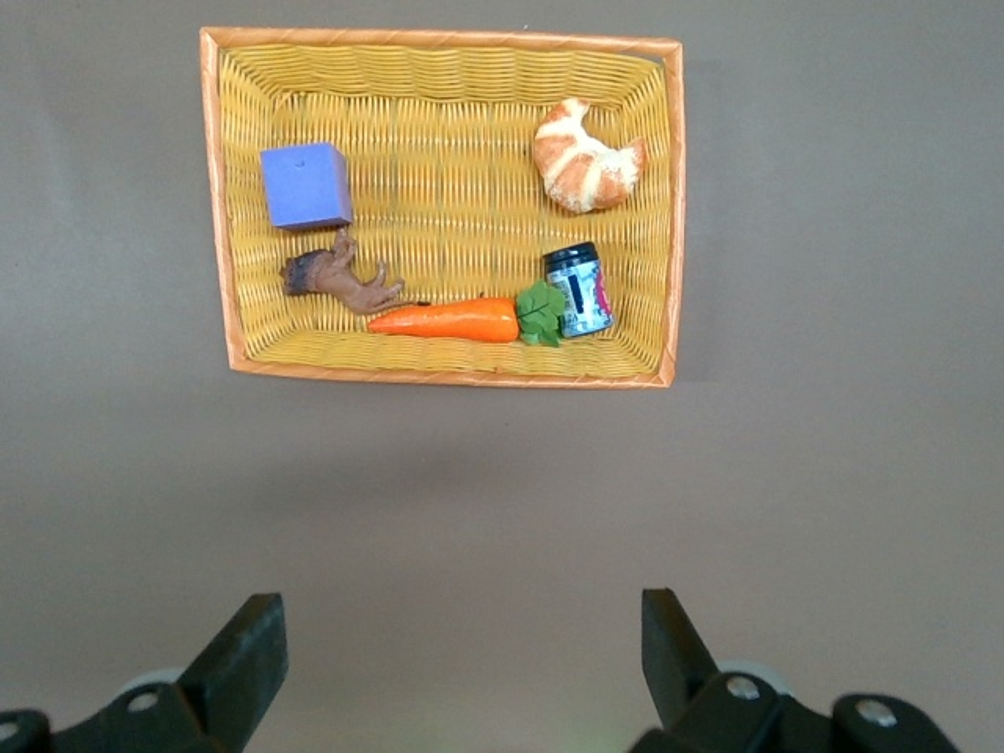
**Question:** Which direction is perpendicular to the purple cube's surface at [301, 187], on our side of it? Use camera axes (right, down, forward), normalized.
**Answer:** [0.08, 0.14, -0.99]

